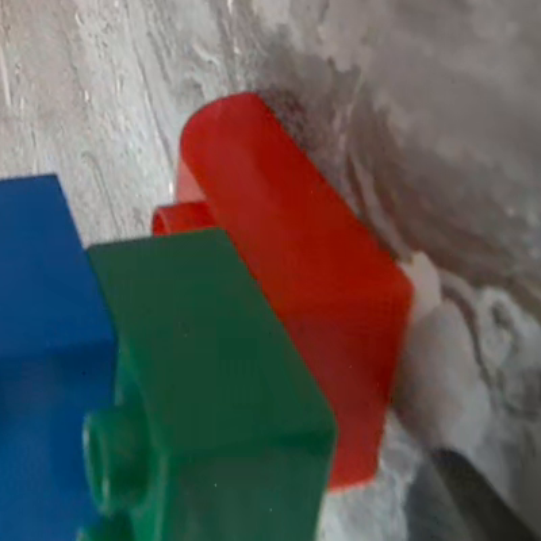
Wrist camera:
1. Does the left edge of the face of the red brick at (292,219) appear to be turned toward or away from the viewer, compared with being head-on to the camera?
Toward.
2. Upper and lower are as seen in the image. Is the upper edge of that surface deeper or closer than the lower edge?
Deeper.
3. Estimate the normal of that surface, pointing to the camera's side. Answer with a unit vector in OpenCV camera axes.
x=0.13, y=-0.77, z=-0.63
